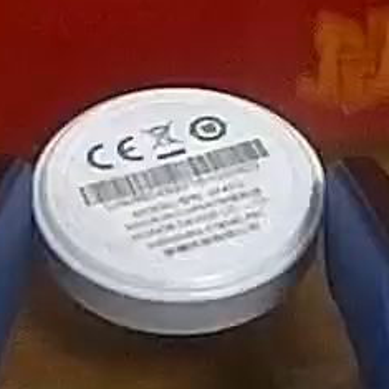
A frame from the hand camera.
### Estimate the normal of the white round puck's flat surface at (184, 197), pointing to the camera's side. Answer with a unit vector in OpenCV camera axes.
[0.00, -0.63, -0.78]

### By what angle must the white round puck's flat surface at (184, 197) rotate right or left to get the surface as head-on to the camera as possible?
Turn it 1 degree right.

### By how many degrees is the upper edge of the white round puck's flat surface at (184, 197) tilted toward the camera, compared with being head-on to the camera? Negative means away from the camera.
-39

